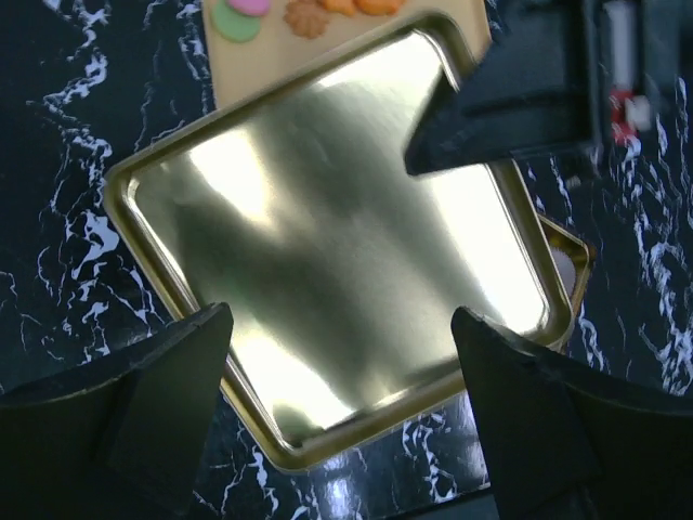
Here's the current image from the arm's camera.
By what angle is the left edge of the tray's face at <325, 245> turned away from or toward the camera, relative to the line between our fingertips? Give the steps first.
Normal (right, down, forward): (0.09, 0.17, -0.98)
Line between the fingertips: (1.00, 0.01, 0.00)
Result: 5° toward.
